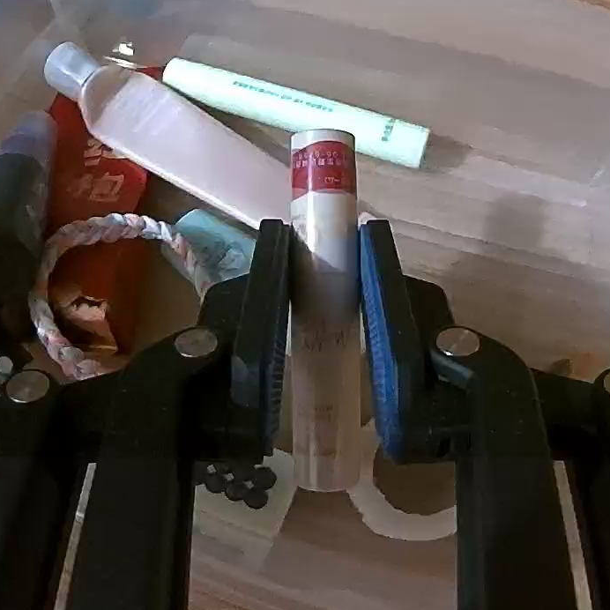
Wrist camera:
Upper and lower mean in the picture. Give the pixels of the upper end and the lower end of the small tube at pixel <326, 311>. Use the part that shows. <323, 129> and <329, 490>
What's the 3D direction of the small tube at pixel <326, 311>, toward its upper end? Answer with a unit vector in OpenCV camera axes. (-0.01, -1.00, 0.07)
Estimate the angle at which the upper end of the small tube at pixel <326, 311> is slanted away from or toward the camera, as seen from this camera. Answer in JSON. {"direction": "away", "degrees": 4}
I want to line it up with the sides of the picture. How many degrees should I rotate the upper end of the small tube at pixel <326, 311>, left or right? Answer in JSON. {"turn": "right", "degrees": 1}
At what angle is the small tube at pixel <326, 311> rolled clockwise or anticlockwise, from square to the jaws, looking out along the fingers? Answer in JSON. {"direction": "anticlockwise", "degrees": 1}
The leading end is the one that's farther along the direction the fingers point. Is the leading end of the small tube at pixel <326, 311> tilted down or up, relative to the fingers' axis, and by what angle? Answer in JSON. {"direction": "up", "degrees": 50}
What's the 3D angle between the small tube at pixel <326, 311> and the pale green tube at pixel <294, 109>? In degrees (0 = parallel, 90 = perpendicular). 70°
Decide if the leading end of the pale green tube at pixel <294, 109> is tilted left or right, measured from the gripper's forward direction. left
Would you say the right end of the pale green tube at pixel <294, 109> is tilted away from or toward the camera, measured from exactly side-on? toward
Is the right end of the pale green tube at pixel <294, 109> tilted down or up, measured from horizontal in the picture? down
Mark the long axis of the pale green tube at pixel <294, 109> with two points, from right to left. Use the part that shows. <426, 146> and <162, 73>
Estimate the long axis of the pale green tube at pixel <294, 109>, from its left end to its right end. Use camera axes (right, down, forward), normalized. (0.93, 0.33, -0.16)
